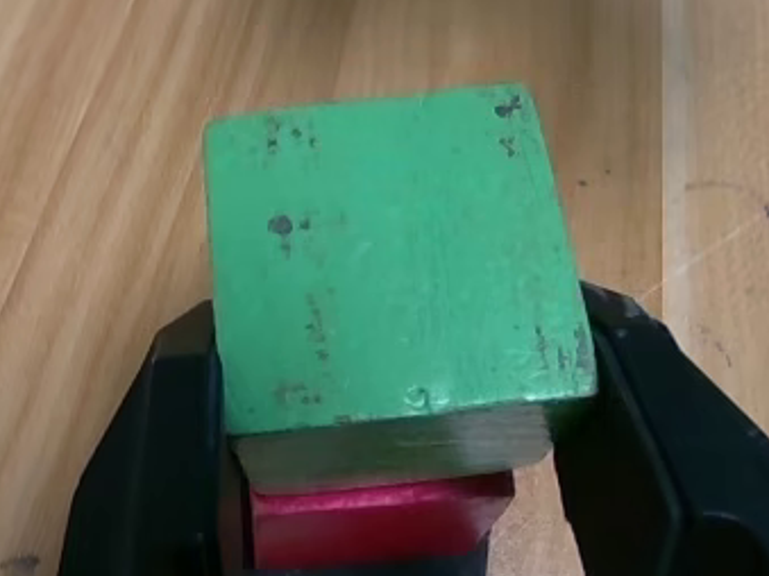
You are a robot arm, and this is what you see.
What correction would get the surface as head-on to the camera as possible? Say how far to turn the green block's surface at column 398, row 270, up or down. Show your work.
Normal (right, down, forward): x=0.01, y=-0.38, z=-0.93
Result: Turn it down by 23 deg
